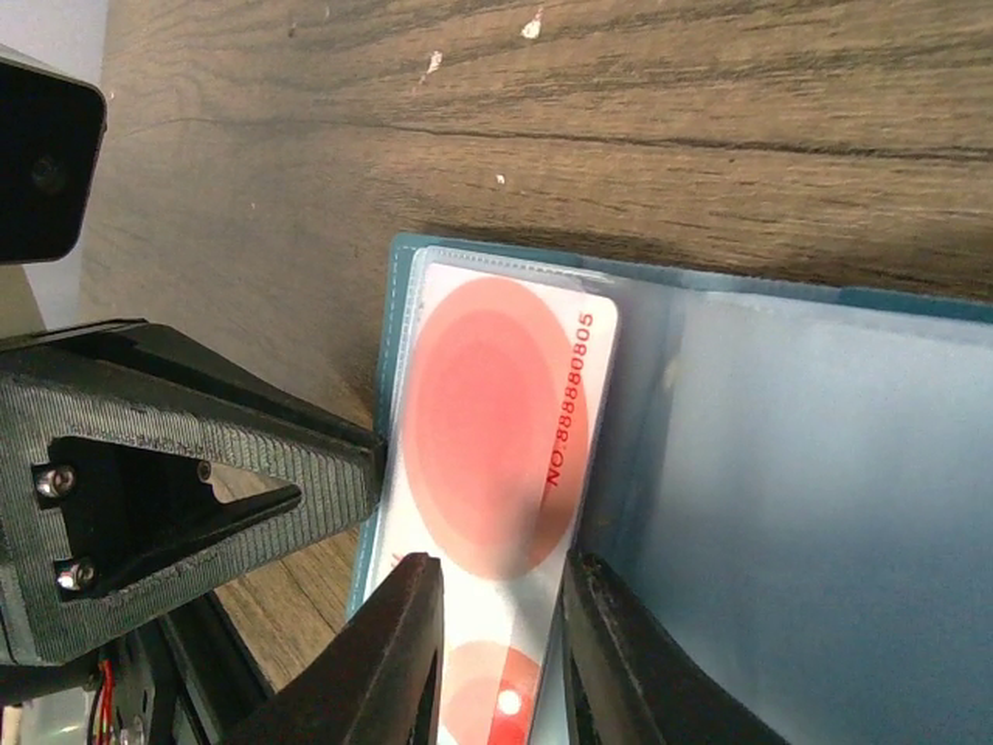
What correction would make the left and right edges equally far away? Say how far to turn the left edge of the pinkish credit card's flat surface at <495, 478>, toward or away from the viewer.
turn it 46° toward the viewer
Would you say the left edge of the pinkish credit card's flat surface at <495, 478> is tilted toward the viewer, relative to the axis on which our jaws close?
nope
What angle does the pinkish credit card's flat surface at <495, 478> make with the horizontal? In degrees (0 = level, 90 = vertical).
0°
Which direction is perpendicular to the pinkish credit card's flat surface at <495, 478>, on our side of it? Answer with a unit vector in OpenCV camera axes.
(-0.72, -0.05, -0.69)
